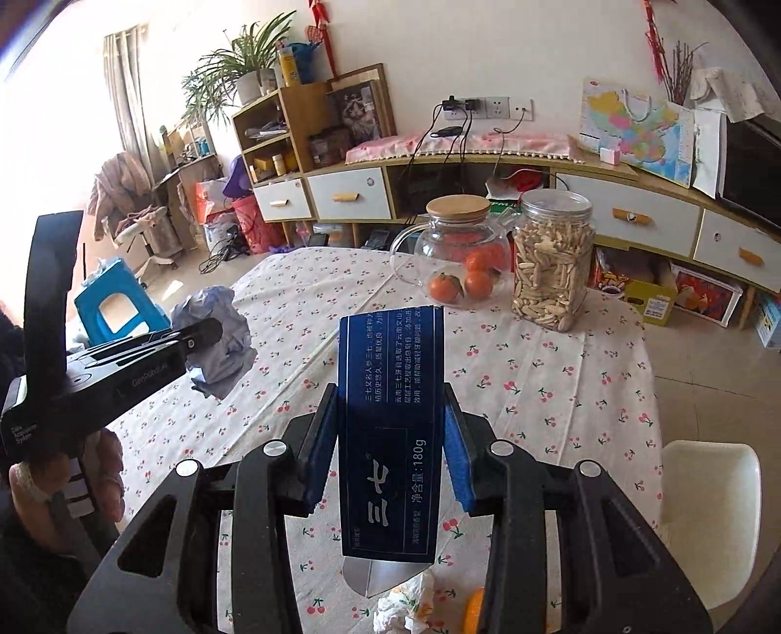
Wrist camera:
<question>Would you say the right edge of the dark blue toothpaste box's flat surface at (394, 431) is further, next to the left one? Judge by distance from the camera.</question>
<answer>No</answer>
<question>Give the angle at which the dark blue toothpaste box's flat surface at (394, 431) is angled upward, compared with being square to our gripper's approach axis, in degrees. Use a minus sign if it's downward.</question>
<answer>26</answer>
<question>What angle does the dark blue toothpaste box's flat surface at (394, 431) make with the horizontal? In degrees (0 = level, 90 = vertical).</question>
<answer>39°</answer>
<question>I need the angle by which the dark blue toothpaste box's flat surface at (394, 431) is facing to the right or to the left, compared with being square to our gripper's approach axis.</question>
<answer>To the left by 10°</answer>
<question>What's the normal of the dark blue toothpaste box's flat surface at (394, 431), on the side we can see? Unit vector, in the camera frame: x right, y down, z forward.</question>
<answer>[-0.15, -0.20, -0.97]</answer>
